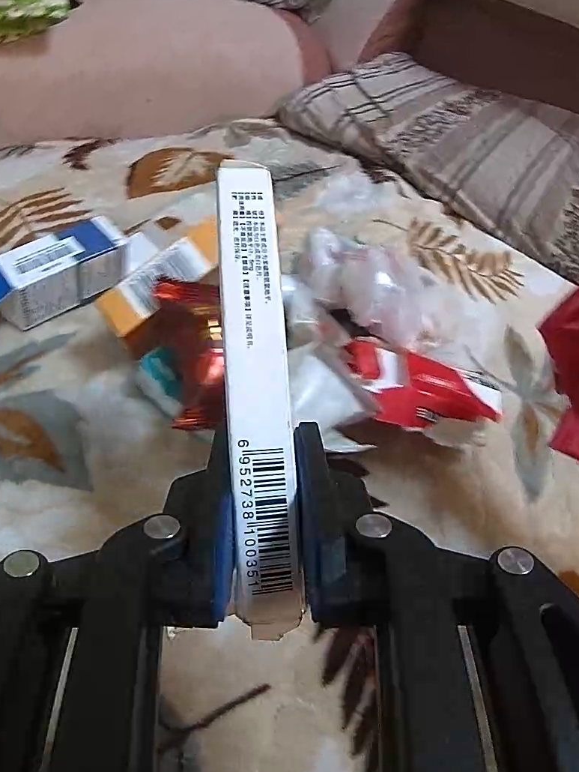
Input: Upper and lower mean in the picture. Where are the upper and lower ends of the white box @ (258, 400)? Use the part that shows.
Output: (243, 160) and (276, 638)
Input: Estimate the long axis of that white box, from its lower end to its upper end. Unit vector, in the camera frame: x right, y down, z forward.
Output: (-0.08, -1.00, 0.06)
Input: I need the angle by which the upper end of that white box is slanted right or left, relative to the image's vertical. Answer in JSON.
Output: {"direction": "left", "degrees": 4}
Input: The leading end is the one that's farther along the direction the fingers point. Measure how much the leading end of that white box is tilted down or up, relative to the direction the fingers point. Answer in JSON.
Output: {"direction": "up", "degrees": 63}
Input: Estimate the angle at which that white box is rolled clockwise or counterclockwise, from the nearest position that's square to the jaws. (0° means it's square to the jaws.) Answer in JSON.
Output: {"direction": "counterclockwise", "degrees": 5}
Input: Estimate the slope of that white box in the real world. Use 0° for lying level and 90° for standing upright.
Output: 39 deg
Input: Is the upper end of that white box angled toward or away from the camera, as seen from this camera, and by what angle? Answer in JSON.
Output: {"direction": "away", "degrees": 2}
